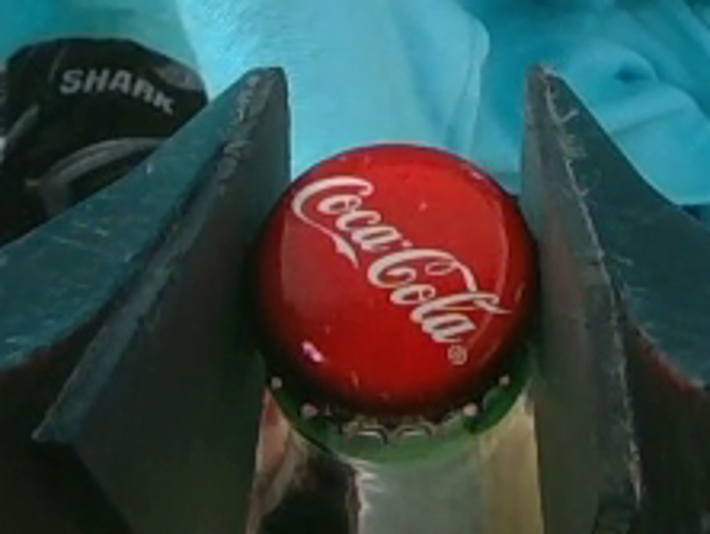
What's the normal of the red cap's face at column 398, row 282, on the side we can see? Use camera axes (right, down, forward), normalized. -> [-0.03, -0.36, -0.93]
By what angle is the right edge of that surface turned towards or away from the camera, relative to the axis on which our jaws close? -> 2° away
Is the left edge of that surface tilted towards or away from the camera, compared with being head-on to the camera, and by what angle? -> 0°
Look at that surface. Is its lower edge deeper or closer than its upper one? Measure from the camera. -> closer
